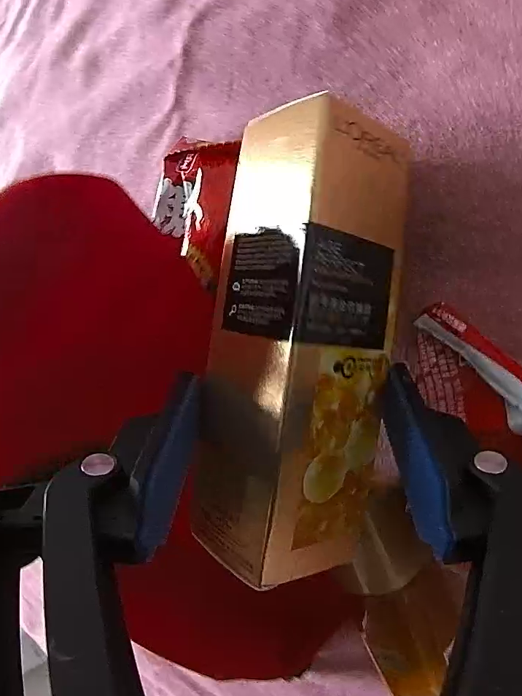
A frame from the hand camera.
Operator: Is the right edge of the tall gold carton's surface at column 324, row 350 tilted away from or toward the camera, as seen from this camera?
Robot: Away from the camera
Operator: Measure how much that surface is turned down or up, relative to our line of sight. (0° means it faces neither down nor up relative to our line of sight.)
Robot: 14° down
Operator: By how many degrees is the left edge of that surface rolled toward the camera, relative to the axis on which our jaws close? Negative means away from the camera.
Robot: 35
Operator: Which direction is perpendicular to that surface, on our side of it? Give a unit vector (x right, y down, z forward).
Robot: x=0.52, y=0.19, z=-0.84
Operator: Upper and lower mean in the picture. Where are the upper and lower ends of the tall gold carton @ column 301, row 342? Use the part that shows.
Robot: column 331, row 93 and column 267, row 589
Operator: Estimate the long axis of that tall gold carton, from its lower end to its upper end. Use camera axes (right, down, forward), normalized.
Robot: x=0.12, y=-0.98, z=-0.13
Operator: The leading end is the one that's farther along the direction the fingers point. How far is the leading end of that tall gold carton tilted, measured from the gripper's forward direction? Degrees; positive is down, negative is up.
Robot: -72
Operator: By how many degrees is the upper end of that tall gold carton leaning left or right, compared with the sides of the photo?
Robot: 7° right
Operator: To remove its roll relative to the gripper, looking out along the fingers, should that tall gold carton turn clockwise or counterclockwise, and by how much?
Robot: Turn it 7° counterclockwise
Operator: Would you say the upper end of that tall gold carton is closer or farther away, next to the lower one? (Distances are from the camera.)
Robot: Closer
